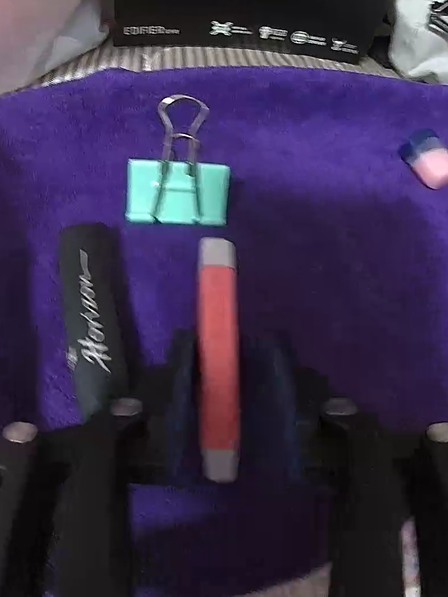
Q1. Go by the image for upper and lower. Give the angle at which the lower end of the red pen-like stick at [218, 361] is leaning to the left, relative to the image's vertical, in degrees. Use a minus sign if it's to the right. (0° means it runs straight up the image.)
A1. -1

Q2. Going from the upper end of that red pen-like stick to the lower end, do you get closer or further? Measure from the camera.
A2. Closer

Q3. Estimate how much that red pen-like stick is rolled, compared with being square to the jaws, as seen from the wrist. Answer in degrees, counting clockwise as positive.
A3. -2

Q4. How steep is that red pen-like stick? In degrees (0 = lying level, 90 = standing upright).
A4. 1°

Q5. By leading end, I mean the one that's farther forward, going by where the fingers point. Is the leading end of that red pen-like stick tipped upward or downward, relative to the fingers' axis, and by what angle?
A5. 48° up

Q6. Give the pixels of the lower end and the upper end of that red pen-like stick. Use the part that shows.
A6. [221, 483] and [216, 238]

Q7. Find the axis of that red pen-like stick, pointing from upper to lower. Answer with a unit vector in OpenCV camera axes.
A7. (0.02, 0.94, -0.33)

